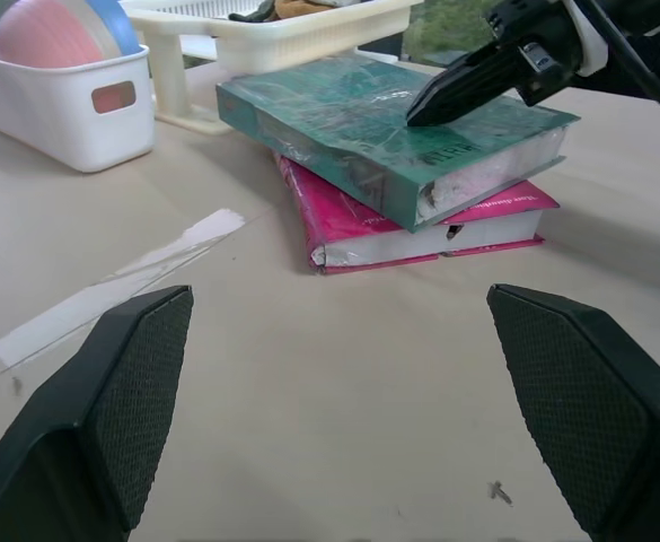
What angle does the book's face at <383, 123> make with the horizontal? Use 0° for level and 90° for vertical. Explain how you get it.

Normal (right, down, forward): [0.01, -0.78, -0.62]
Up: [0.05, -0.80, -0.60]
Result: 3 deg

